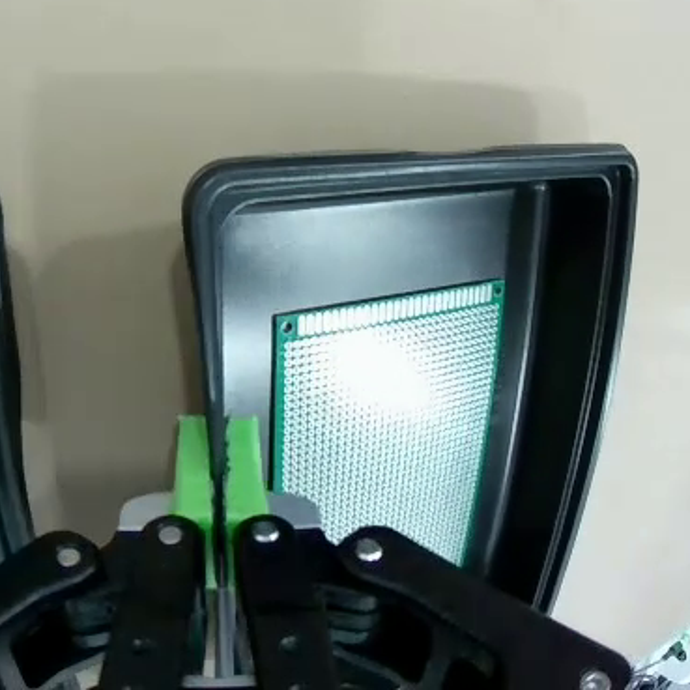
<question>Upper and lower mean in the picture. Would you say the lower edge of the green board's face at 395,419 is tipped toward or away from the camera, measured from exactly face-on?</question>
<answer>Away.</answer>
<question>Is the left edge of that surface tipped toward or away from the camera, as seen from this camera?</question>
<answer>Toward.</answer>
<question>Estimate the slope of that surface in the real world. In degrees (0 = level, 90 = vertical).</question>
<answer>1 degree.</answer>
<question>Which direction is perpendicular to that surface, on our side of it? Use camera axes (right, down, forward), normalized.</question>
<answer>[0.46, 0.38, -0.80]</answer>
